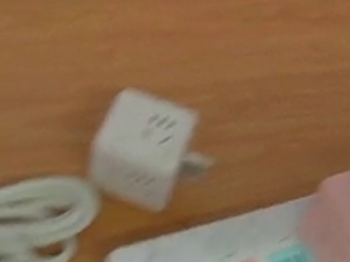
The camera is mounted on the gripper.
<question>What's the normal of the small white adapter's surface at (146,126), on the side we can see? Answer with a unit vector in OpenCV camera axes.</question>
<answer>[0.16, -0.60, -0.78]</answer>
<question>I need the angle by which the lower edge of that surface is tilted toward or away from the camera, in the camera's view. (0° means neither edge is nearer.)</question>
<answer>Toward by 38°</answer>
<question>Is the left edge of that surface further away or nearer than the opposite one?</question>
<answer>Nearer</answer>
